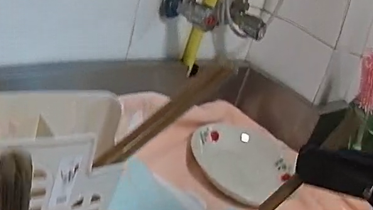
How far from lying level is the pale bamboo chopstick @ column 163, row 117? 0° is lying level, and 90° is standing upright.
62 degrees
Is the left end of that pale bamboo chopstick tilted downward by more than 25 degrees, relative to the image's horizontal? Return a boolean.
true
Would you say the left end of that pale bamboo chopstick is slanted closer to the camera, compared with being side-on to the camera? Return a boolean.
false
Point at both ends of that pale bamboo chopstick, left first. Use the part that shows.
column 96, row 171 and column 227, row 62
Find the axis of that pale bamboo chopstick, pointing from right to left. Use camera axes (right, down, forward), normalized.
x=-0.68, y=0.54, z=0.50
